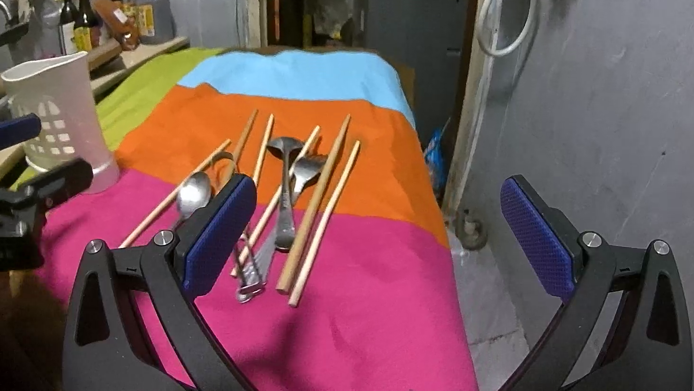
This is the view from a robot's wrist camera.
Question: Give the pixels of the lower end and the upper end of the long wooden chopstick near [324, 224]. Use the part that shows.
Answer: [289, 305] and [358, 141]

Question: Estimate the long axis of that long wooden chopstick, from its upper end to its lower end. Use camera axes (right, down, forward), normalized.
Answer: (-0.24, 0.66, -0.71)

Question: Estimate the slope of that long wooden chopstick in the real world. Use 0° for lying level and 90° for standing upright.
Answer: 2 deg

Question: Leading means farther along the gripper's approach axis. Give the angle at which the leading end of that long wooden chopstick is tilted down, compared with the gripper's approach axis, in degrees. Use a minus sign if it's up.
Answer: -7

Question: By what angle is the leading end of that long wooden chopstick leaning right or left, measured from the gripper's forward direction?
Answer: Right by 10 deg

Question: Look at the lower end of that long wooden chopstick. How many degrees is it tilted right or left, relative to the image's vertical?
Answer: Left by 23 deg

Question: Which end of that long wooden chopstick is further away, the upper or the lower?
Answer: Upper

